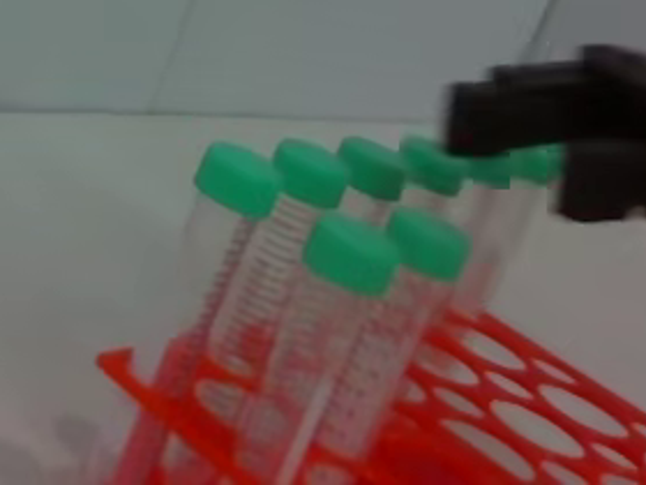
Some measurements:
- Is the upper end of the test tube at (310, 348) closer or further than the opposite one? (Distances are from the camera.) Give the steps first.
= Ends: upper (365, 222); lower (254, 477)
Axis, lower to upper (right, down, forward): [0.38, -0.85, -0.37]
Result: Closer.
